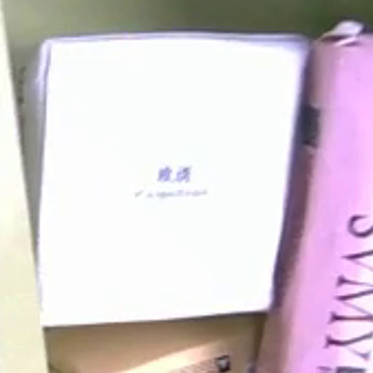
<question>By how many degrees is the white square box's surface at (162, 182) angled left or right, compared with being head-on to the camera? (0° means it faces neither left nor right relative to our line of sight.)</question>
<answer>right by 37°</answer>
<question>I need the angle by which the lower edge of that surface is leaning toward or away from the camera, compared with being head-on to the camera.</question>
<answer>away from the camera by 8°</answer>
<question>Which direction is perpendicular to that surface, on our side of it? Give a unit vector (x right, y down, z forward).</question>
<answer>x=0.61, y=0.12, z=-0.78</answer>
